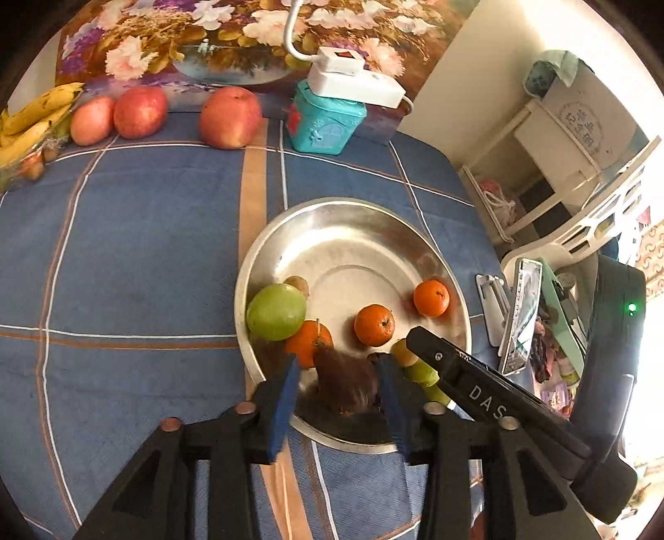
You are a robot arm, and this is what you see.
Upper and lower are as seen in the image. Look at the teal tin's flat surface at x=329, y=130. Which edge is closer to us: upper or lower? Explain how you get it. Normal (right, down, forward): x=0.29, y=0.91, z=-0.29
Result: the upper edge
